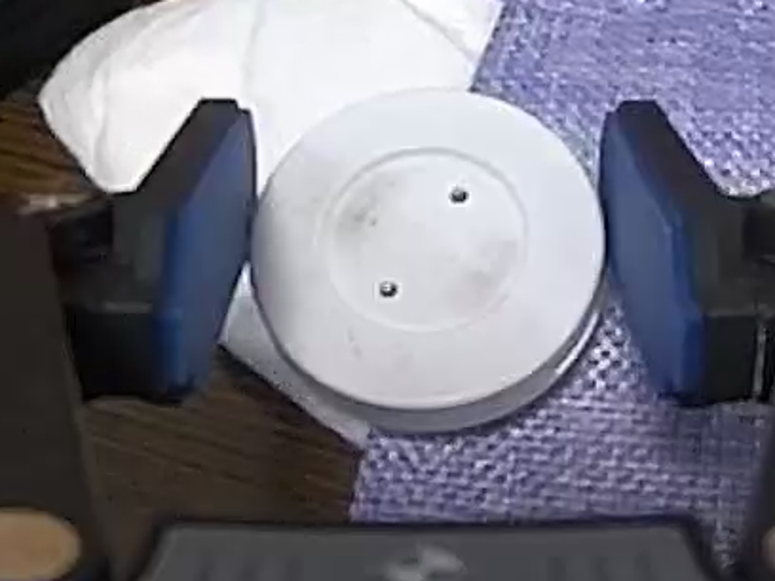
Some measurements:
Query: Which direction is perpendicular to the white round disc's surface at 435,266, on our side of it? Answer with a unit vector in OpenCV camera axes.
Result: (-0.13, -0.28, -0.95)
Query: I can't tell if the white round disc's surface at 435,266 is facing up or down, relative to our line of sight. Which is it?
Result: up
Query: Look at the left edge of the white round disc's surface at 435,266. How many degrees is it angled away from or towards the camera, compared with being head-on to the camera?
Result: 6 deg away
